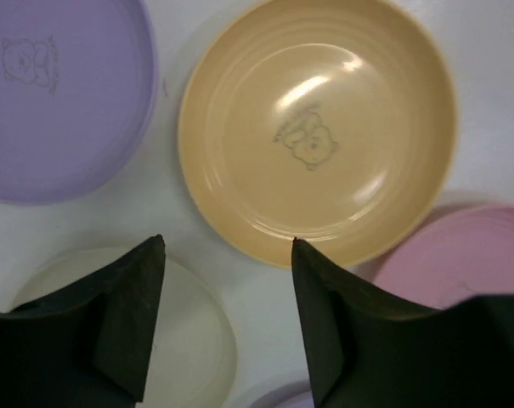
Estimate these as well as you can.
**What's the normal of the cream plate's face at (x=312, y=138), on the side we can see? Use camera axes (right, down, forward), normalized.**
(0.06, 0.24, -0.97)

